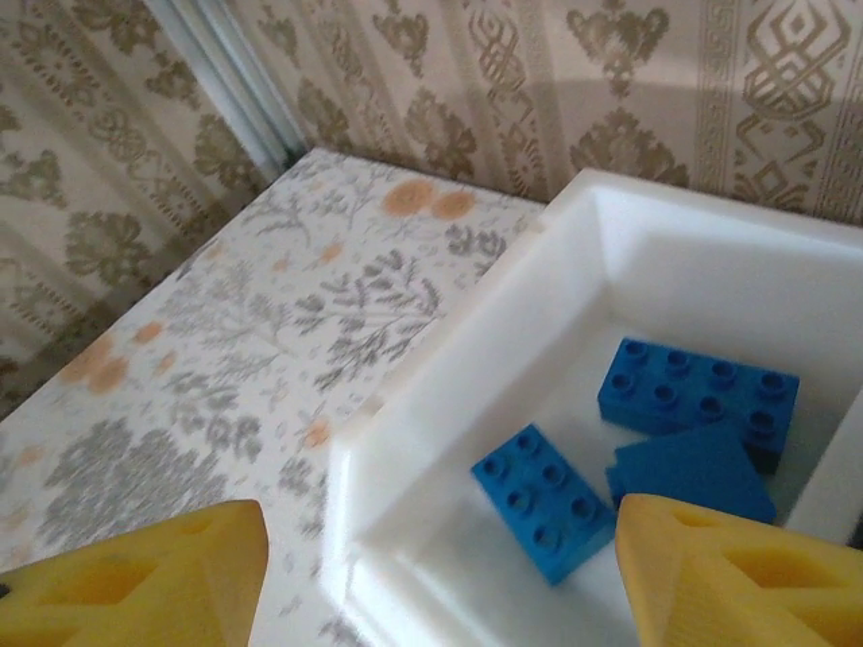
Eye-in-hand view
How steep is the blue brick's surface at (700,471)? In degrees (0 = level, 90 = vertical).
1 degree
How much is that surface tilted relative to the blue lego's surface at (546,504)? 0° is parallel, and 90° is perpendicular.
5 degrees
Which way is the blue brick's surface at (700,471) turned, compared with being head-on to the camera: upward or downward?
Upward
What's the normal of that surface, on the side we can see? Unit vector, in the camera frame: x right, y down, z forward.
x=-0.32, y=-0.62, z=-0.72
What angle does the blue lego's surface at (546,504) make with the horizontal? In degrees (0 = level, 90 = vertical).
4 degrees
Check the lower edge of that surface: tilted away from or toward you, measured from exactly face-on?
Toward me
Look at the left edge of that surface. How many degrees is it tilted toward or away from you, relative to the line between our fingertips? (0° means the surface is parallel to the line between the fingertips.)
Away from me by 20 degrees
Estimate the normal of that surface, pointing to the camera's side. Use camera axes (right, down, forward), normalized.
x=-0.36, y=-0.55, z=-0.75
